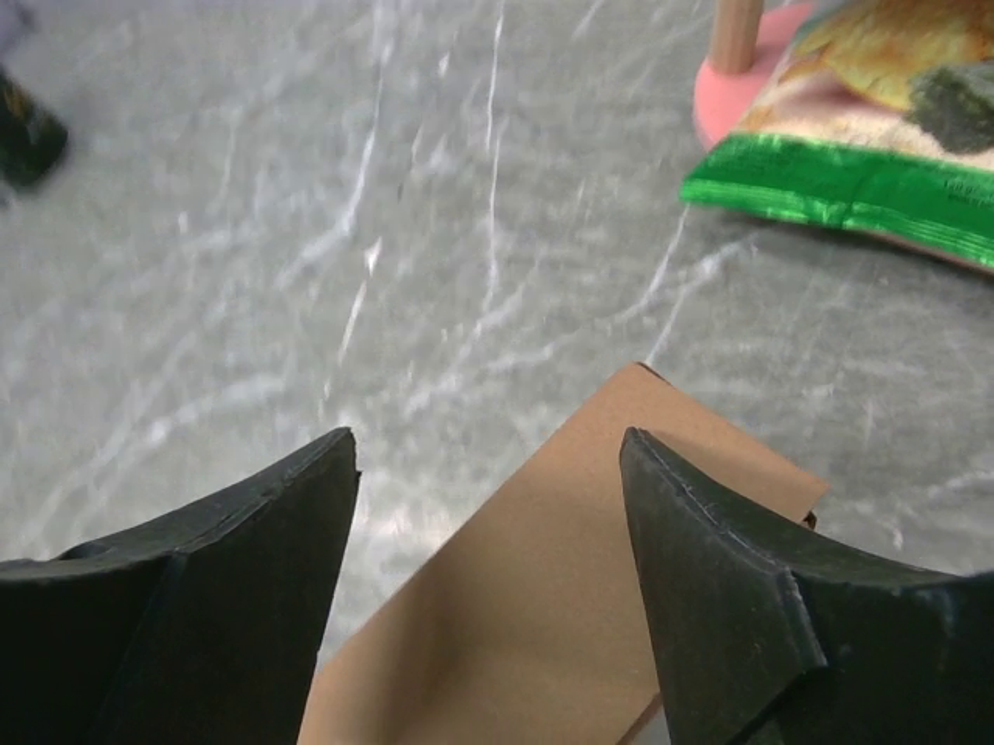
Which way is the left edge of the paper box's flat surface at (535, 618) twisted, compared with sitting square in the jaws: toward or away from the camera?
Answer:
Away from the camera.
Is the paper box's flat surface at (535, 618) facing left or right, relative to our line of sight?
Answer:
Left.
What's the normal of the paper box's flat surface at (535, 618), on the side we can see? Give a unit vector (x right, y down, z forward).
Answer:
[-0.26, -0.48, -0.84]
